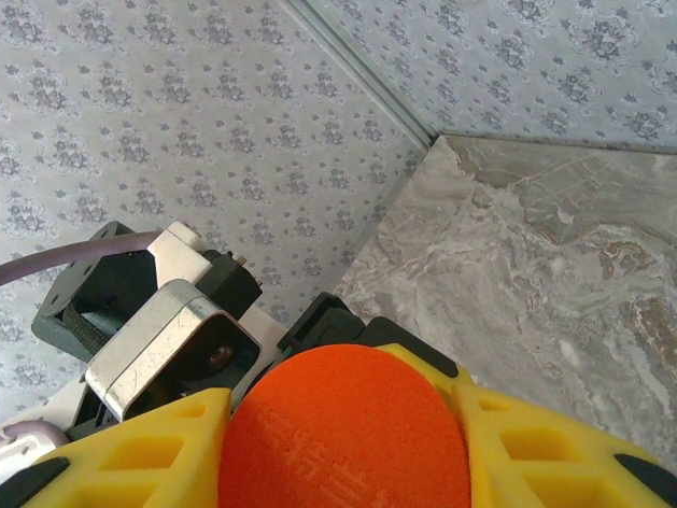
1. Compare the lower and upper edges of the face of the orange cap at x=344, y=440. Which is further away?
the upper edge
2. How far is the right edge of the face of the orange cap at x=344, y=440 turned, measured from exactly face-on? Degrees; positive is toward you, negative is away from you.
6
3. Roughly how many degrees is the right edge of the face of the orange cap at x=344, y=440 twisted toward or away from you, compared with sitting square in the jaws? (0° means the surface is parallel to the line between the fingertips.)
toward me by 6°
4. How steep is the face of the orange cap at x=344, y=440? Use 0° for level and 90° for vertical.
38°
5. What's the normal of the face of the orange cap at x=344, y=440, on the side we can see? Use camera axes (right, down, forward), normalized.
x=-0.11, y=-0.54, z=-0.83
